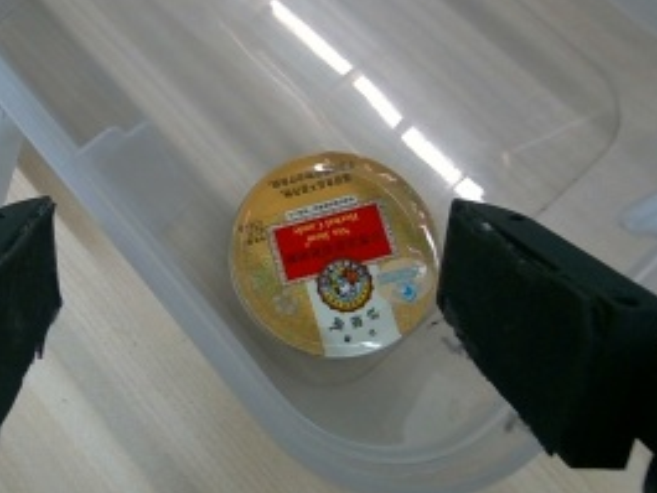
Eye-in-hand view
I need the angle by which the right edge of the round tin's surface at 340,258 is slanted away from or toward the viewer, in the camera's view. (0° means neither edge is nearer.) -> away from the viewer by 9°
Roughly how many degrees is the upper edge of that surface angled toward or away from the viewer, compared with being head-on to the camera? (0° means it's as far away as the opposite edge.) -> away from the viewer by 6°
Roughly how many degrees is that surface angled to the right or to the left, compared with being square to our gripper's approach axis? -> to the left by 6°
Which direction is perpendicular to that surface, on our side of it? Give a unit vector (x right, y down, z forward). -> (0.14, -0.12, -0.98)
